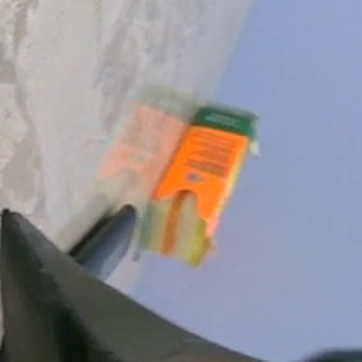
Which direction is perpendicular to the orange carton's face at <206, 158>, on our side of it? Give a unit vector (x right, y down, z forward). [0.15, -0.61, -0.78]
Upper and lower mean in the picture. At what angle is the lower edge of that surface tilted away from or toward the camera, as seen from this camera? 40 degrees toward
